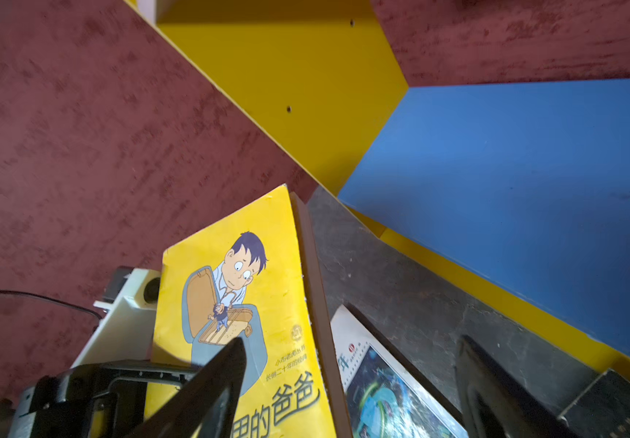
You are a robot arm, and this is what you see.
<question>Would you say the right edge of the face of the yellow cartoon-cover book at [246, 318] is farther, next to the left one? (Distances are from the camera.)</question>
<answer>no</answer>
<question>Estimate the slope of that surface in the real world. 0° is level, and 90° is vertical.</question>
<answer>17 degrees</answer>
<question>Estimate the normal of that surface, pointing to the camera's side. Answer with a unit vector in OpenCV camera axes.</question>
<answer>[-0.47, -0.35, -0.81]</answer>
